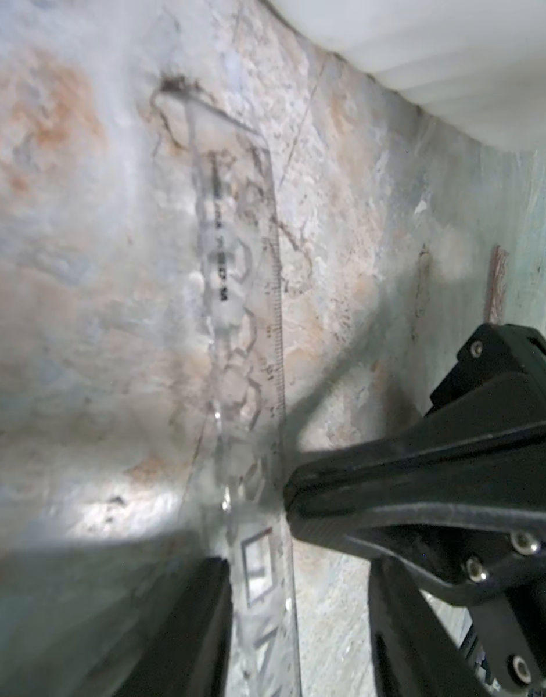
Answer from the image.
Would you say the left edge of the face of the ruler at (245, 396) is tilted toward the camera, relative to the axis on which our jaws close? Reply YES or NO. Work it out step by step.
Normal (right, down, forward): (0.71, 0.11, -0.70)
Line between the fingertips: (1.00, -0.01, -0.07)
Result: YES
